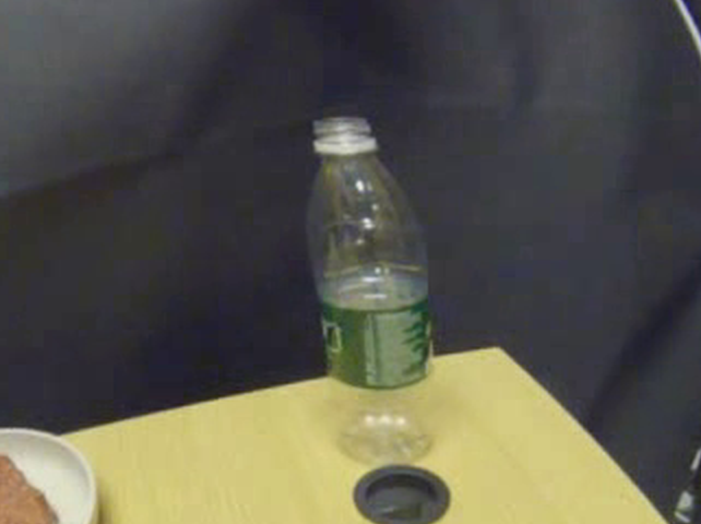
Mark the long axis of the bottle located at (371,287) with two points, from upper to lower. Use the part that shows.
(341,116) and (382,462)
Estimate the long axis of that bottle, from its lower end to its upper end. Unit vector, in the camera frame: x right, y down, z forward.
x=-0.08, y=-0.99, z=-0.15
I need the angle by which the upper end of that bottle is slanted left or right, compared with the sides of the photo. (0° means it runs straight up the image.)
left by 7°
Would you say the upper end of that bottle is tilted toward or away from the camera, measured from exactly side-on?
toward the camera
